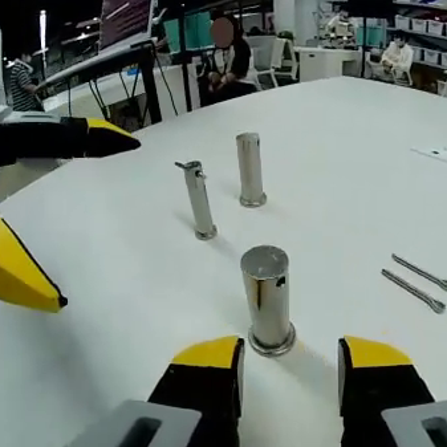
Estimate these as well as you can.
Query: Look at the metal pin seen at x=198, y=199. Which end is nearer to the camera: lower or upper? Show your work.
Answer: Ends: lower x=207, y=239; upper x=191, y=159
Axis, upper to lower (right, down, forward): (0.14, 0.79, 0.59)
Result: Upper
